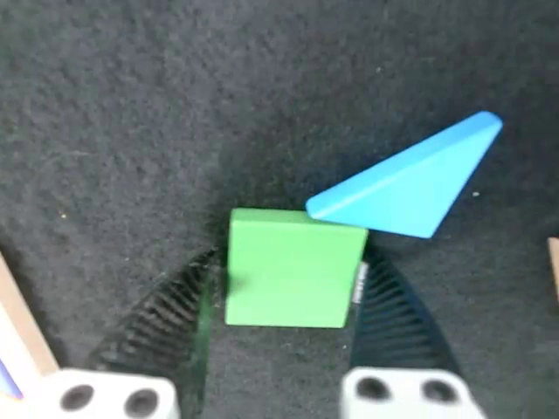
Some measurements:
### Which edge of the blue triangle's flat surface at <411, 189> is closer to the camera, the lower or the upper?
upper

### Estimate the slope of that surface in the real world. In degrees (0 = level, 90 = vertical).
6°

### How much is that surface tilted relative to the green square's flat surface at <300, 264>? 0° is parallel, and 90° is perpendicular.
3°

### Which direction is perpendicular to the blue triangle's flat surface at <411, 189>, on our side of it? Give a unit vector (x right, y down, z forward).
x=0.04, y=0.54, z=-0.84

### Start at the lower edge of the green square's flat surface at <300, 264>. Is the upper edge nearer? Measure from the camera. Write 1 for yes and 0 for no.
1

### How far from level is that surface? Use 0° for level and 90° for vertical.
2°

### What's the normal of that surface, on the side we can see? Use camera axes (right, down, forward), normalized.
x=0.03, y=0.49, z=-0.87

